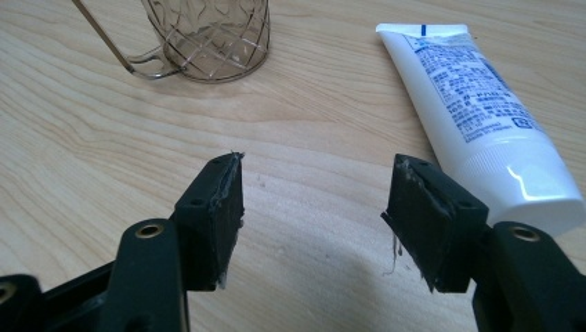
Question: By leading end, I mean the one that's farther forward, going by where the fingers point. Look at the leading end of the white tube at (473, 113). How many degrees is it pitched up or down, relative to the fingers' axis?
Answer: 29° up

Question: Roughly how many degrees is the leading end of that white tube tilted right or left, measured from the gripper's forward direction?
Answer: 1° left

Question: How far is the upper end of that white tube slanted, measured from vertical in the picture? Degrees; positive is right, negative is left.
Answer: -35

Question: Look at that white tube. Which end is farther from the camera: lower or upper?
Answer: The upper end

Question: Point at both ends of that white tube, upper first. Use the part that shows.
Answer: (399, 7) and (556, 234)

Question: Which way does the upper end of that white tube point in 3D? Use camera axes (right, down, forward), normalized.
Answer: [-0.01, -0.73, 0.68]

